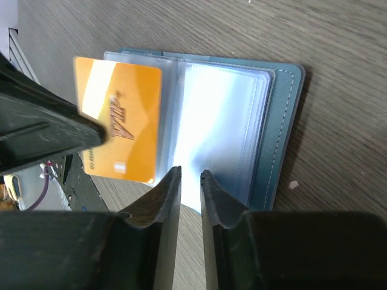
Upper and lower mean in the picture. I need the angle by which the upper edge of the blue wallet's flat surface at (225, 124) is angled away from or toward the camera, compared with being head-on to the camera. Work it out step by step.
Normal (right, down, forward): [-0.68, 0.15, -0.72]
Result: 6° toward the camera

